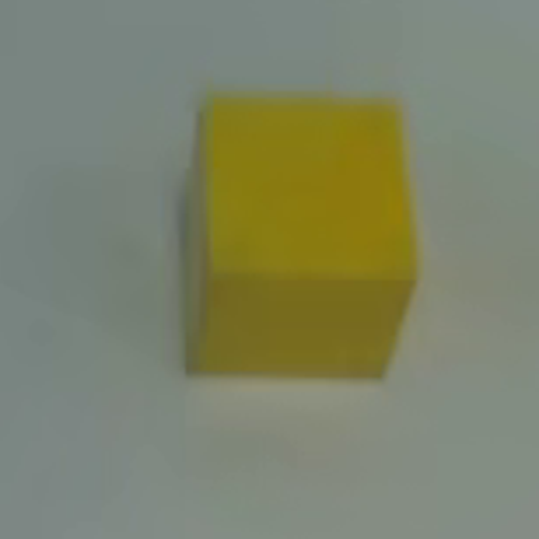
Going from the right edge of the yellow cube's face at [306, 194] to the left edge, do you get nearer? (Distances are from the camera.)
Yes

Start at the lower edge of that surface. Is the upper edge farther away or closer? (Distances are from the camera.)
Farther away

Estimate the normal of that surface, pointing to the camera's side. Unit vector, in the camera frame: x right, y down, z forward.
x=0.12, y=-0.50, z=-0.86

